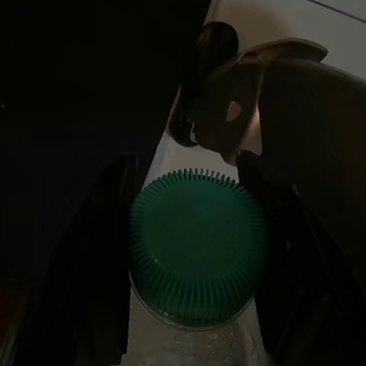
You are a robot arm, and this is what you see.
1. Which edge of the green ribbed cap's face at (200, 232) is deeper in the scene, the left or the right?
Right
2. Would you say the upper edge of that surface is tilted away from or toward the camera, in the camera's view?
Away
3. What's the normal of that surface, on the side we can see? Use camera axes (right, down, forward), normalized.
(0.16, -0.49, -0.86)
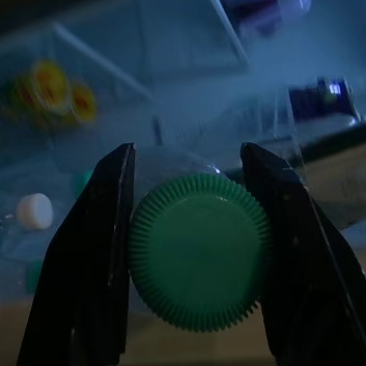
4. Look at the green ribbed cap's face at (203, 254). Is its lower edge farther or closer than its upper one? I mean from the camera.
Farther
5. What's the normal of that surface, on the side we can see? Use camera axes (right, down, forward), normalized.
(-0.01, 0.09, -1.00)
